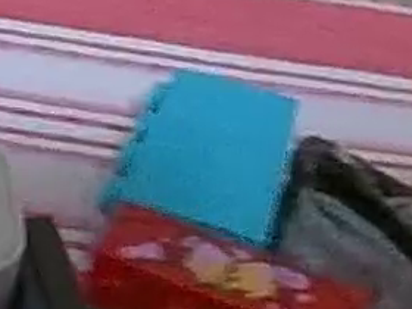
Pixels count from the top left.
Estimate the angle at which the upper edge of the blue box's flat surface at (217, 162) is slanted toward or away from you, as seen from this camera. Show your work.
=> Normal (right, down, forward): [0.20, -0.77, -0.61]
Result: Away by 51°.
